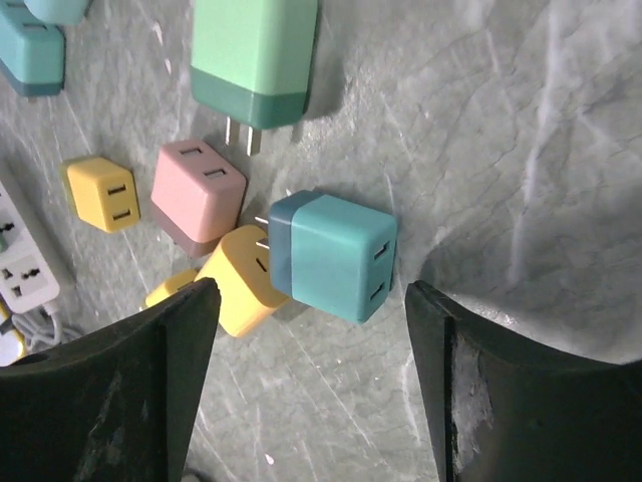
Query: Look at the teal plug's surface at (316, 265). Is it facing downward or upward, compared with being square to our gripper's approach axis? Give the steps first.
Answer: Normal (right, down, forward): [-0.55, 0.37, -0.75]
Fingers: [0.02, -0.78, 0.63]
Result: Upward.
